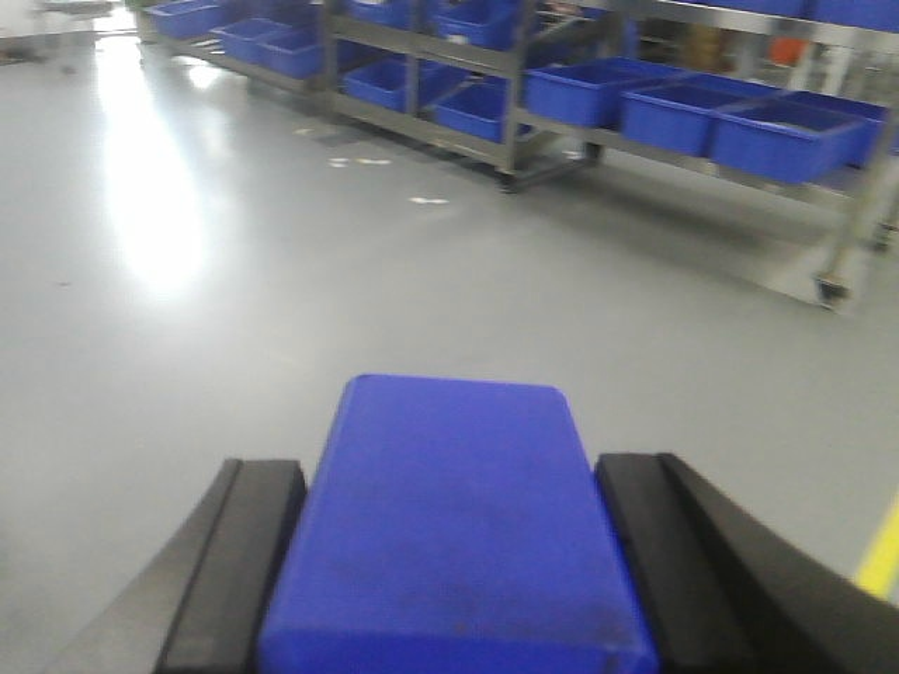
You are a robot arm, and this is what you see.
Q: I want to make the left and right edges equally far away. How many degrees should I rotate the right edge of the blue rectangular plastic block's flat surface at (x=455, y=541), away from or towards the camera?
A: turn it 3 degrees towards the camera
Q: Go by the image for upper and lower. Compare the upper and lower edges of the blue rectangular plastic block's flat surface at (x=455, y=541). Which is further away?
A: upper
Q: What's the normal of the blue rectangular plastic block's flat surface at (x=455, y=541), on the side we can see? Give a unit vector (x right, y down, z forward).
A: [0.04, -0.90, -0.42]
